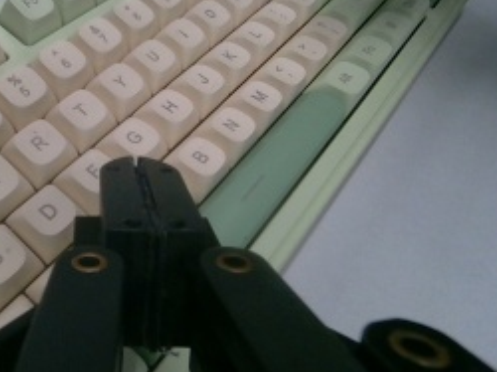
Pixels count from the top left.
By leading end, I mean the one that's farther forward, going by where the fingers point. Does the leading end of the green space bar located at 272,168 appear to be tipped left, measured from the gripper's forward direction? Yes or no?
no
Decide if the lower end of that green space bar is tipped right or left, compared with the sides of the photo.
left
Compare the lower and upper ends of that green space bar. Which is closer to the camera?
the lower end
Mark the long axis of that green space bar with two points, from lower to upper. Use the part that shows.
216,238 and 334,92
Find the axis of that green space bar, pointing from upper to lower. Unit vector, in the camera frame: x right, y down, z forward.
x=-0.47, y=0.60, z=-0.64
